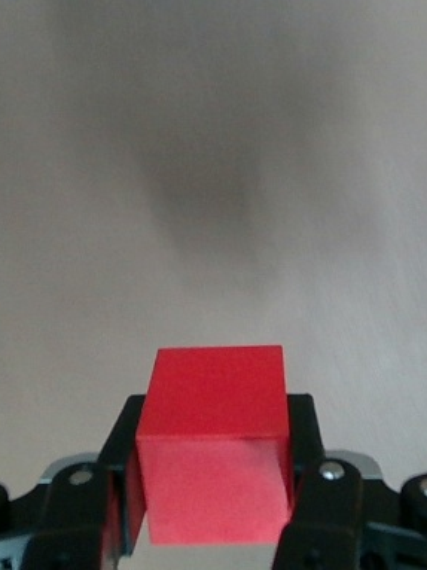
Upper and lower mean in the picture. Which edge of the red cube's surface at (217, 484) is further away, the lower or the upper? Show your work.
Normal (right, down, forward): x=-0.08, y=0.39, z=-0.92
Result: the lower edge
